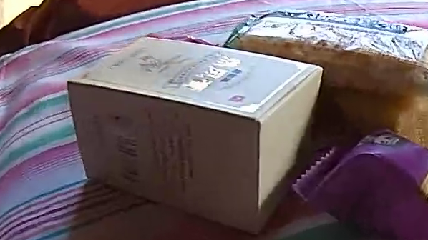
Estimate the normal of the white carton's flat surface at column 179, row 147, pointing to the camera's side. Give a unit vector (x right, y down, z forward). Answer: (-0.55, 0.41, -0.73)
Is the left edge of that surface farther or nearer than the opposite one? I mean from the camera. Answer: Farther
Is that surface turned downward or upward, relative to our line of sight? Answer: Down
